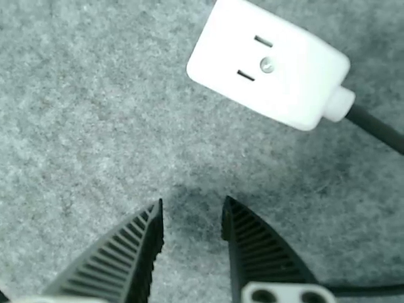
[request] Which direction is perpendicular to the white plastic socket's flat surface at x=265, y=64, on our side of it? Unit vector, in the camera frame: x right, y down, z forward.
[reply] x=-0.04, y=0.14, z=-0.99
